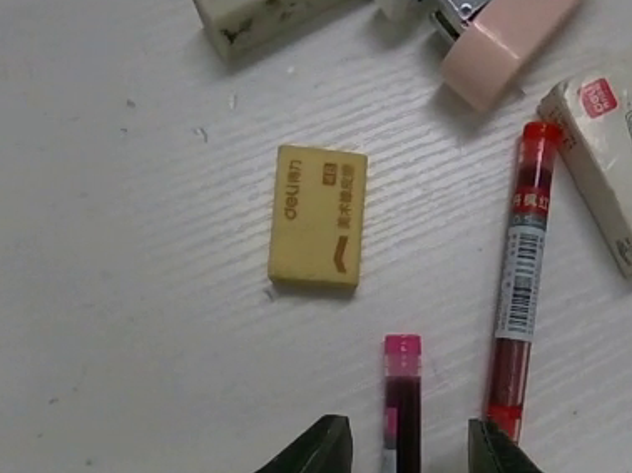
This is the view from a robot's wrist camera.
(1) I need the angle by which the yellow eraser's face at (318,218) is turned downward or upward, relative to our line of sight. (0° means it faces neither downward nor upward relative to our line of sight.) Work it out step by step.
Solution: Normal (right, down, forward): x=-0.05, y=-0.20, z=-0.98
Result: 13° up
